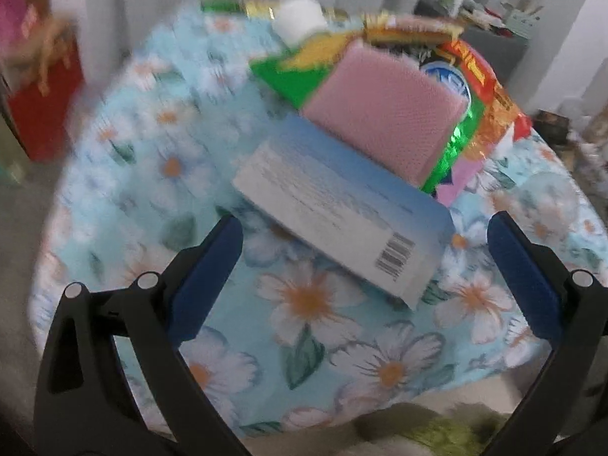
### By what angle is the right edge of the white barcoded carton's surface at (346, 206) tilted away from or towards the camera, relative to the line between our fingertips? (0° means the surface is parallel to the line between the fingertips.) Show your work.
Normal (right, down, forward): [-0.07, -0.31, -0.95]
Line between the fingertips: [0.98, 0.03, -0.18]
Result: 5° away from the camera

